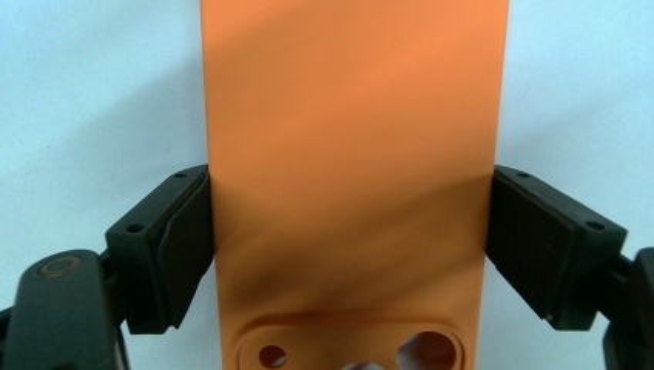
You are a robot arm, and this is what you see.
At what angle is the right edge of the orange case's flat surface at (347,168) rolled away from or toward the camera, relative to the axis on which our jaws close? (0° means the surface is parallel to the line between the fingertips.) 0 deg
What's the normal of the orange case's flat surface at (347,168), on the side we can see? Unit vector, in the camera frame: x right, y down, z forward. [0.01, 0.19, -0.98]
